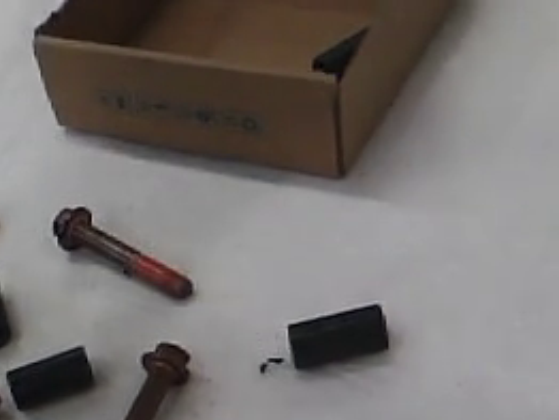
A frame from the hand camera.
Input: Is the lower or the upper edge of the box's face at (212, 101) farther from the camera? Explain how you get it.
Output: Normal (right, down, forward): x=-0.42, y=0.63, z=-0.65
Result: the lower edge
